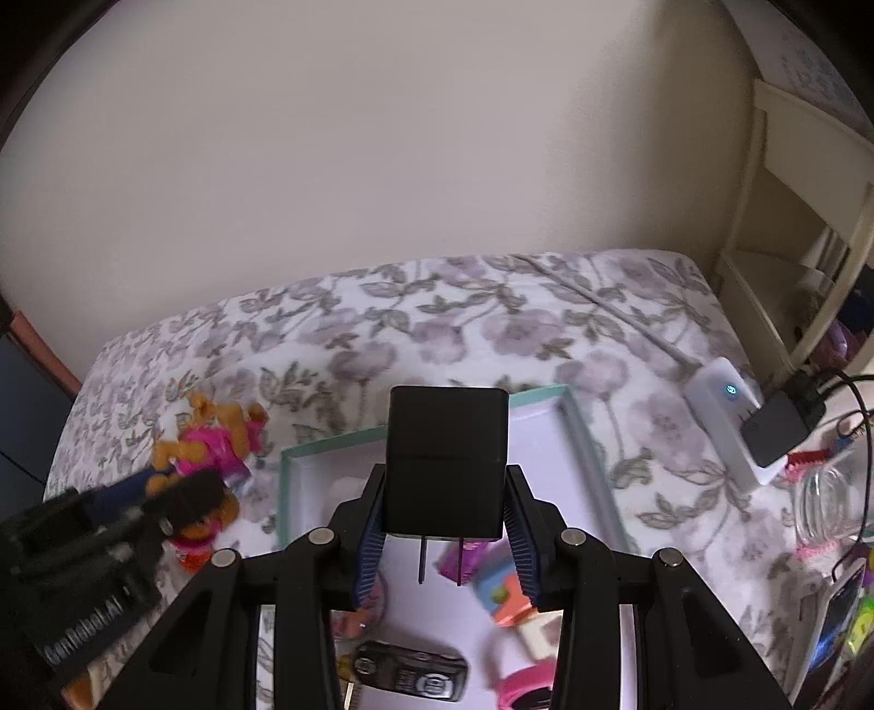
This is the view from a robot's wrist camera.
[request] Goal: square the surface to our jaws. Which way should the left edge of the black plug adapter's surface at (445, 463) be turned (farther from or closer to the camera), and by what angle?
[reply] Turn it closer to the camera by 2 degrees.
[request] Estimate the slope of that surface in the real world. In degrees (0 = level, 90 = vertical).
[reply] 16 degrees.
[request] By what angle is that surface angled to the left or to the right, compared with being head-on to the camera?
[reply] To the left by 2 degrees.
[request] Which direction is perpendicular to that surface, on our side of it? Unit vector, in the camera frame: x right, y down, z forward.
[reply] [-0.05, -0.42, -0.91]
